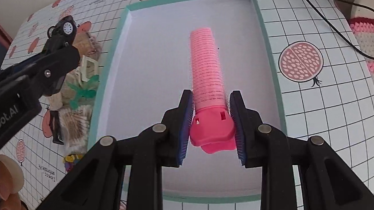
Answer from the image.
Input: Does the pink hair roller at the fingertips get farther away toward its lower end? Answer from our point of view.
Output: No
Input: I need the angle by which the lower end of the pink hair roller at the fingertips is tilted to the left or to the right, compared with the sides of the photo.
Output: Right by 8 degrees
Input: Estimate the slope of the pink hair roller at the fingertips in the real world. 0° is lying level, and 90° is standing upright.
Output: 13 degrees
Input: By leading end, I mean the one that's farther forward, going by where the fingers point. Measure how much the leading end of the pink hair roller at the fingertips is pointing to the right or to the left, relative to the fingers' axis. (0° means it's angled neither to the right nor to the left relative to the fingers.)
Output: Left by 7 degrees
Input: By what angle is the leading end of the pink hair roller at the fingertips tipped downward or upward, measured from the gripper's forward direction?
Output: Up by 26 degrees
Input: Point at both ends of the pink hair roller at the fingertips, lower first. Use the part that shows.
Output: column 216, row 152 and column 200, row 28
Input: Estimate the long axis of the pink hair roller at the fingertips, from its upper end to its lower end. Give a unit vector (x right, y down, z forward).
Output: (0.03, 0.86, -0.51)
